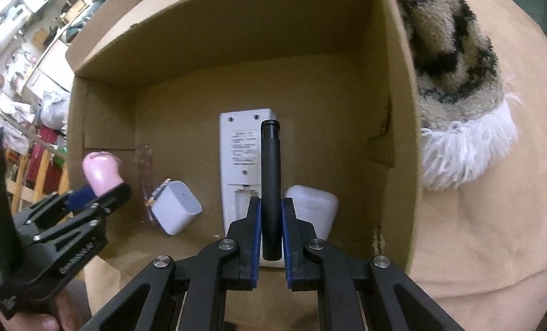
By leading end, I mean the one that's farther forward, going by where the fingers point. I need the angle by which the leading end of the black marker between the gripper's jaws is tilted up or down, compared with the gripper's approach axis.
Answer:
59° up
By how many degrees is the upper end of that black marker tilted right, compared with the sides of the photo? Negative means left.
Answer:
-1
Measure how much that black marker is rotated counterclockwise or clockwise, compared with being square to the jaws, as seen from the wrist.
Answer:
1° counterclockwise
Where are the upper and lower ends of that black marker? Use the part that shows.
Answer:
x=270, y=119 and x=271, y=261
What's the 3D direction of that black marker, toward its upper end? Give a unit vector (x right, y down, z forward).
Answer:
(-0.01, -0.98, 0.20)
